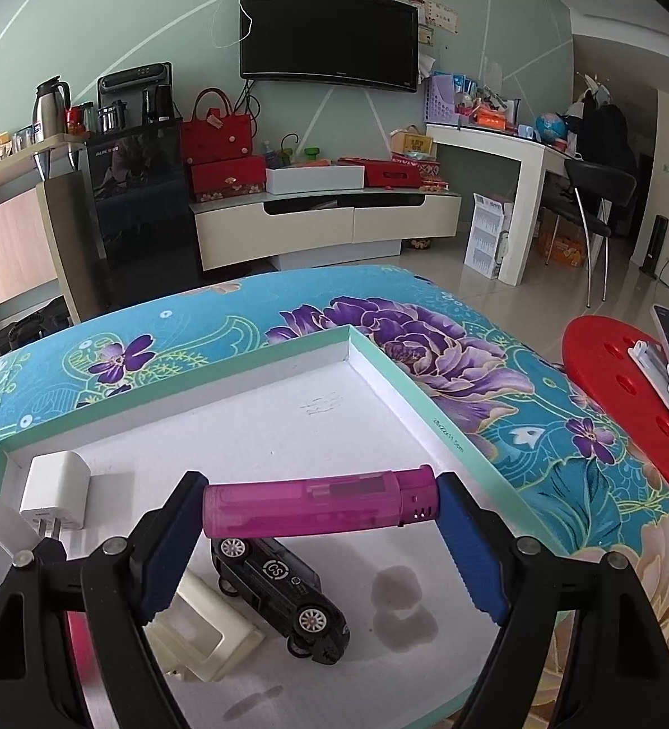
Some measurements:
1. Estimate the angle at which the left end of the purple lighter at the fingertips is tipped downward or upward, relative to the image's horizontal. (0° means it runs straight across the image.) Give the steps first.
Ends: left (202,513); right (437,491)
Result: 5° downward
